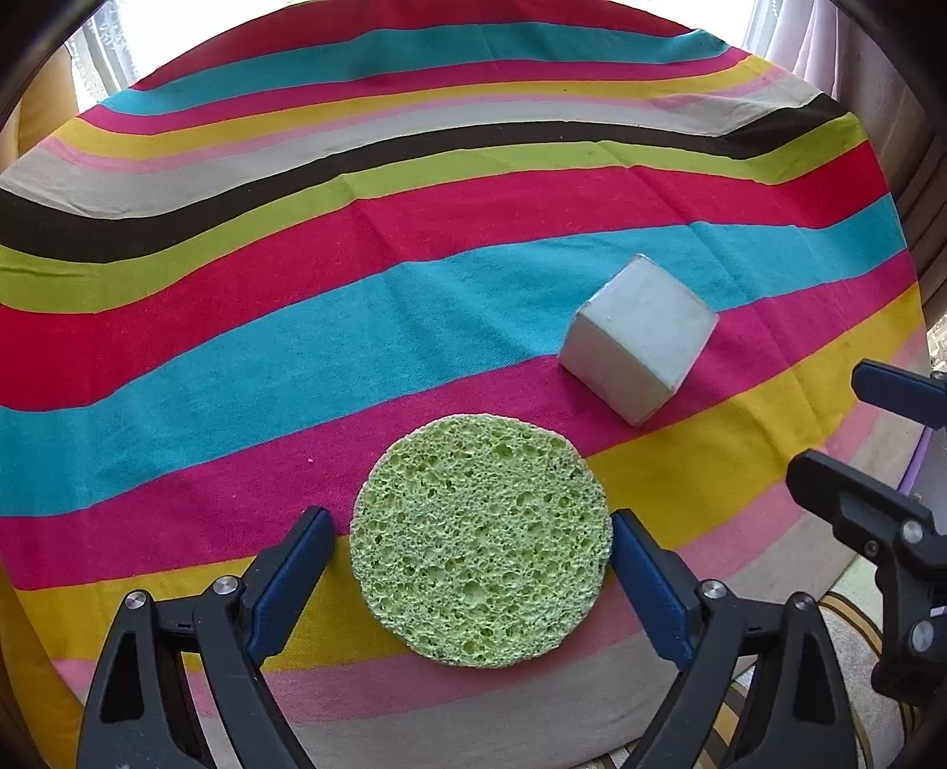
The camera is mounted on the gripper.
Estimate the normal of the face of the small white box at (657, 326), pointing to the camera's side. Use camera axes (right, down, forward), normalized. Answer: (0.00, -0.40, -0.92)
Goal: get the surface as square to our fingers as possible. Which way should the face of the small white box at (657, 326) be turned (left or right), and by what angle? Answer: Turn it right by 2°.
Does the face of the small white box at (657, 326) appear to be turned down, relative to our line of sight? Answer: No.
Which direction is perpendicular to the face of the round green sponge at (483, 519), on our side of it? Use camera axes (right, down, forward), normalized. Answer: (0.03, -0.43, -0.90)
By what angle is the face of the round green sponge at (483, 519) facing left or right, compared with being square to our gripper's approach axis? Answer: 0°.
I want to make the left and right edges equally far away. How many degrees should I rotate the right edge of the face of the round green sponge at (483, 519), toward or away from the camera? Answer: Turn it toward the camera by 4°.
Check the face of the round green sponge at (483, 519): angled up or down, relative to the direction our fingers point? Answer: Up.
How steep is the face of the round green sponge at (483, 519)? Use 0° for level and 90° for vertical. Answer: 2°.
